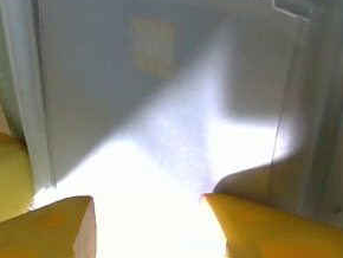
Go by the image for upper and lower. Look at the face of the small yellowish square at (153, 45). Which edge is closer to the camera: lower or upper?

The upper edge.

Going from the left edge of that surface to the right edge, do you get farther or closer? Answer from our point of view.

Closer.

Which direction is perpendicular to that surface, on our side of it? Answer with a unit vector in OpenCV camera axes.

(-0.48, 0.50, -0.72)

